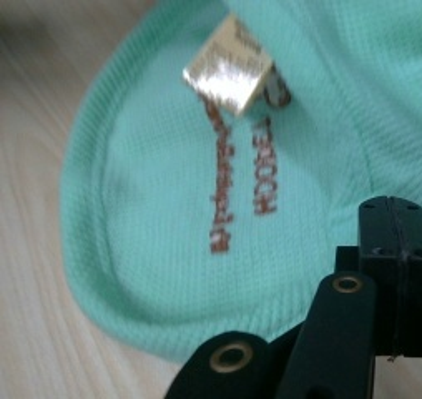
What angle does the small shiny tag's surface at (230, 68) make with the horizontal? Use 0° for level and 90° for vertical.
22°
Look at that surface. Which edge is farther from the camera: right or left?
Left
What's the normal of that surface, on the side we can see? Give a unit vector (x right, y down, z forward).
[-0.55, -0.06, -0.83]
